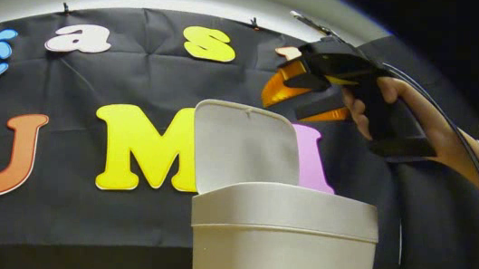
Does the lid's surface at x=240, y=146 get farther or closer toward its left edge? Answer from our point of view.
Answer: closer
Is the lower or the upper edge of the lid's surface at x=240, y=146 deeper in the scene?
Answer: upper
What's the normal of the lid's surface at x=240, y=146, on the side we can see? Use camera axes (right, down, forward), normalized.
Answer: [0.43, -0.28, -0.86]
